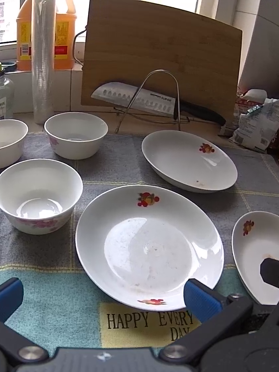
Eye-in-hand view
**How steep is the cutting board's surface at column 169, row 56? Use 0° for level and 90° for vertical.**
71°

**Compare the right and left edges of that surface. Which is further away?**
right

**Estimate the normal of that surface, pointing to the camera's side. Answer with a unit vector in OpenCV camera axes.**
(0.22, 0.38, -0.90)

